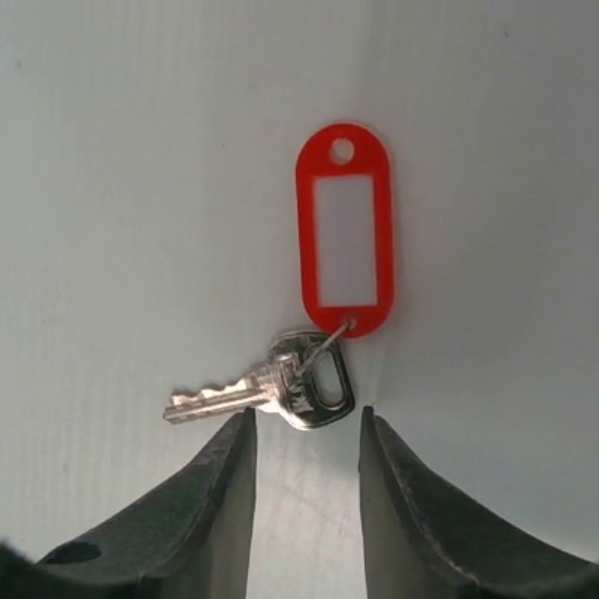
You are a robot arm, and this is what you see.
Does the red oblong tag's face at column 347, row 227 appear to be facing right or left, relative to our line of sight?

left

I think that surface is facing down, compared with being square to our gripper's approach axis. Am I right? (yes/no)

no

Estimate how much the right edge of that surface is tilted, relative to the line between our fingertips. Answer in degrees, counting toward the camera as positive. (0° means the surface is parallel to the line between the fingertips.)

16

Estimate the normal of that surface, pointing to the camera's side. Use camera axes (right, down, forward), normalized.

x=-0.29, y=0.09, z=-0.95

